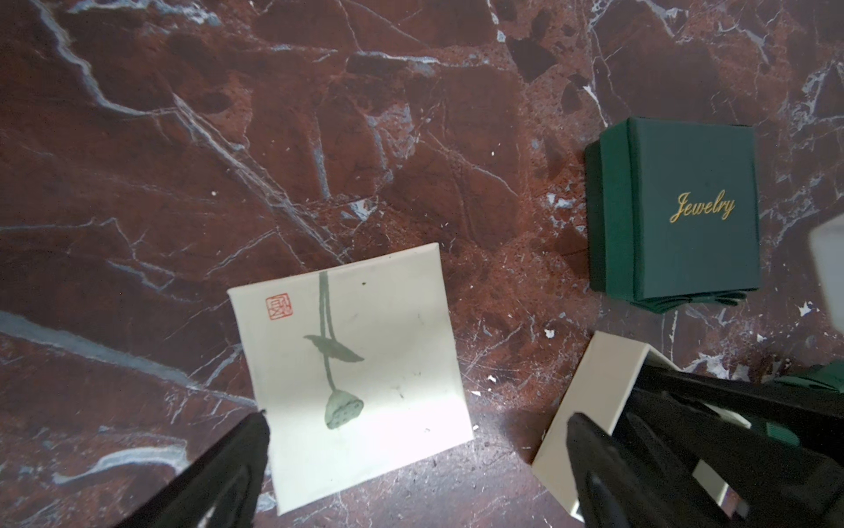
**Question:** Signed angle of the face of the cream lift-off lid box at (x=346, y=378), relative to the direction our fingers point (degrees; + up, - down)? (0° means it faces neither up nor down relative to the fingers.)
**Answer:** 27

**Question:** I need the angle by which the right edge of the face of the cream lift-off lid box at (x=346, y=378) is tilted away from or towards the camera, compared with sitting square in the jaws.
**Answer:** 13 deg away from the camera.

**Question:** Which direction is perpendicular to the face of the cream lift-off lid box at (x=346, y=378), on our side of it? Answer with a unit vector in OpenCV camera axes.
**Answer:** x=0.22, y=0.00, z=-0.97

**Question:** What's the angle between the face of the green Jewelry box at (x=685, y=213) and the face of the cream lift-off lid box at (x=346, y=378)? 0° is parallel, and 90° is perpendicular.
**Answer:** 1 deg.

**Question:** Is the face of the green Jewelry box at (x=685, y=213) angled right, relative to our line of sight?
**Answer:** Yes.

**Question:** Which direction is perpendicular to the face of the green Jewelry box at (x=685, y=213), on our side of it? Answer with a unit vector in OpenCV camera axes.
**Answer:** x=0.23, y=-0.01, z=-0.97

